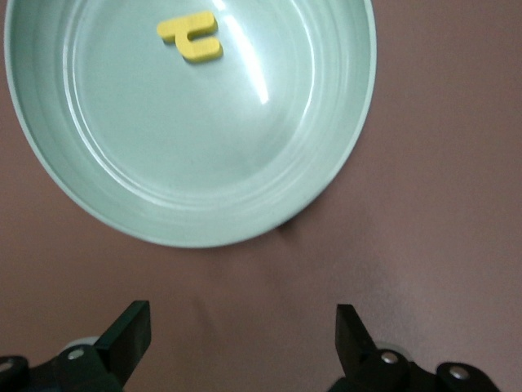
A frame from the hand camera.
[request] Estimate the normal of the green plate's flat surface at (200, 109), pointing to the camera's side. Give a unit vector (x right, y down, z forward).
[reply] [-0.07, 0.11, -0.99]
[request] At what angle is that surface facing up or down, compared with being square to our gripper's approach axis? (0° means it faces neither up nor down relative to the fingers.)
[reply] down by 2°
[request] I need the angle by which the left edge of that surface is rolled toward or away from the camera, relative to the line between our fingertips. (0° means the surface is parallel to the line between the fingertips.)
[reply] away from the camera by 3°
